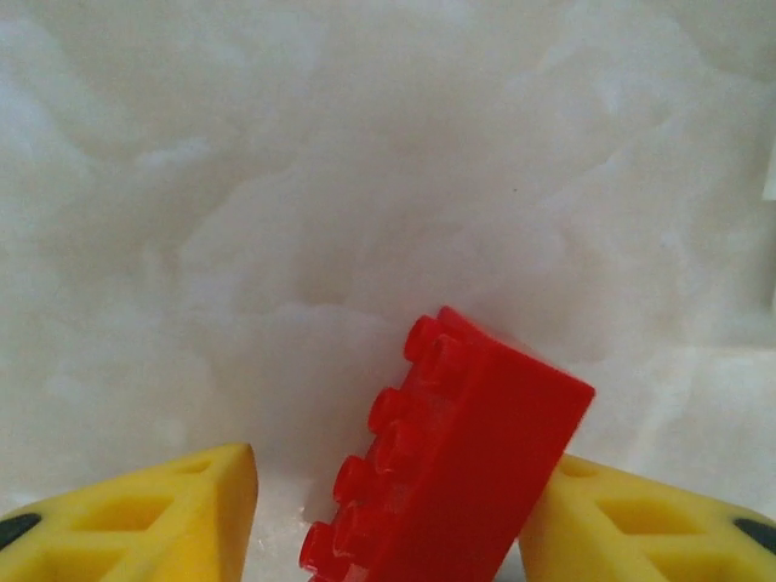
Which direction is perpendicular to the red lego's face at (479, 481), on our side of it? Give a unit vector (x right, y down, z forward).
[0.08, 0.15, -0.99]

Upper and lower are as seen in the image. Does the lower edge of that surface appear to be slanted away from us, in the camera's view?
Yes.

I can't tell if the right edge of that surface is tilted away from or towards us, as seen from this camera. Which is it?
Away.

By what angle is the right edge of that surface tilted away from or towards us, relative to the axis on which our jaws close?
4° away.

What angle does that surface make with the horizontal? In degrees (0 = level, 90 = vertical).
2°.

